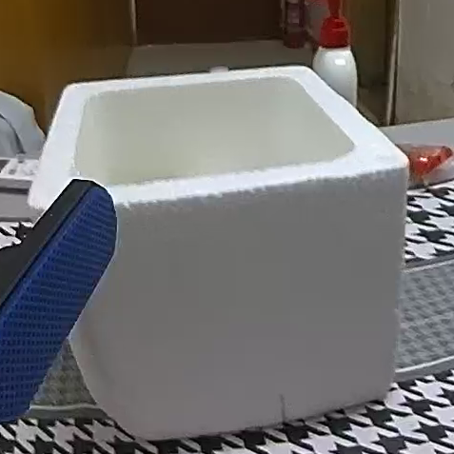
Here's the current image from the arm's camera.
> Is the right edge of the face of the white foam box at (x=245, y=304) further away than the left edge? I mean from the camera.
yes
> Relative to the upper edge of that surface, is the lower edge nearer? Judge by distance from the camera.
no
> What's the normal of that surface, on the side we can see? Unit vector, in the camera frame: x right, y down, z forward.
(0.16, 0.51, -0.85)
